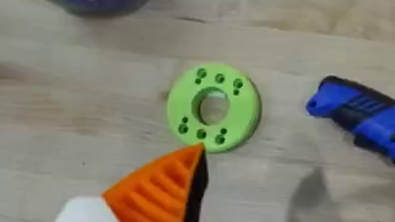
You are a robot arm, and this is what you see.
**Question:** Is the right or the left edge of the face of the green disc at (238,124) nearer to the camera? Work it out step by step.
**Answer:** Normal (right, down, forward): x=-0.31, y=-0.19, z=-0.93
Result: Right.

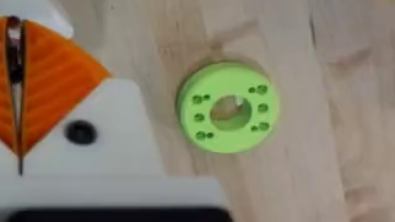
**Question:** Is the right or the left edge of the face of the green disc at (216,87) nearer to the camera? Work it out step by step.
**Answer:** Normal (right, down, forward): x=0.31, y=0.47, z=-0.83
Result: Left.

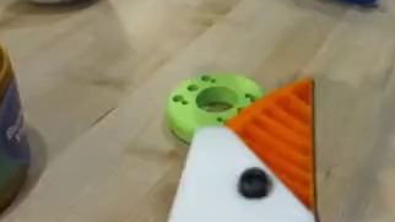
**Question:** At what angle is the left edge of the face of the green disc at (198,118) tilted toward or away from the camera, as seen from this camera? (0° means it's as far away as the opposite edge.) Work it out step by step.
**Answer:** Normal (right, down, forward): x=-0.08, y=-0.76, z=-0.64
Result: 7° away.

